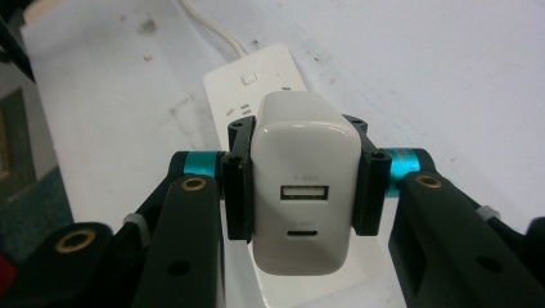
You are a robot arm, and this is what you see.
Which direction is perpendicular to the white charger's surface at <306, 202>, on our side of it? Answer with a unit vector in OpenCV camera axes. [-0.03, 0.35, -0.94]
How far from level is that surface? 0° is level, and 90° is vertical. 43°
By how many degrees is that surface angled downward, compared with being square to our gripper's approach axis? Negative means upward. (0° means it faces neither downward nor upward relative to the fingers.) 2
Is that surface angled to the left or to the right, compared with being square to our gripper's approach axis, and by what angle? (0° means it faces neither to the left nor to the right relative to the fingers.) 2° to the left
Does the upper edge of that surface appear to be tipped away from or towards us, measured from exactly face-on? Towards us
